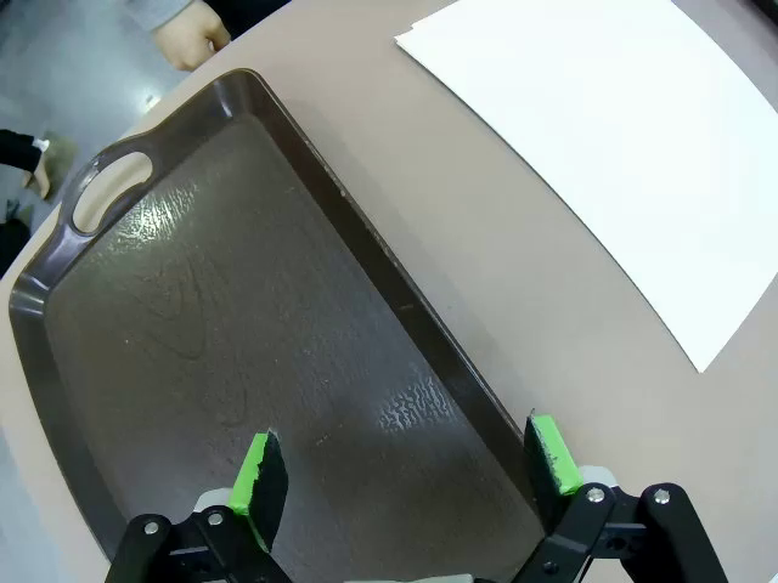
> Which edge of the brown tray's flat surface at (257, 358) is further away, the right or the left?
Left.
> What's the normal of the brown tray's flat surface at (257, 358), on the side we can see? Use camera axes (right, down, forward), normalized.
(-0.15, -0.15, -0.98)
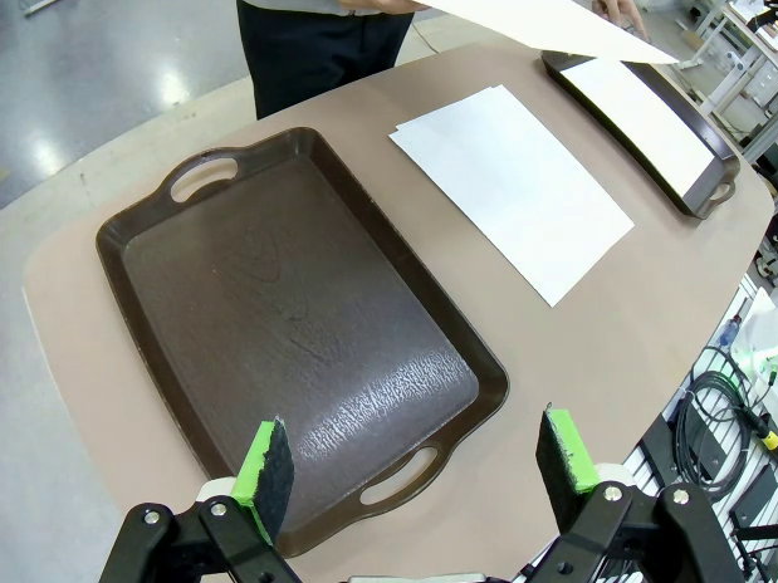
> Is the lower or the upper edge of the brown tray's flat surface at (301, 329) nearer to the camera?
Lower.
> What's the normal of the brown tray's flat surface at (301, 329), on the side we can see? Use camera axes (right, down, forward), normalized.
(0.16, -0.38, -0.91)
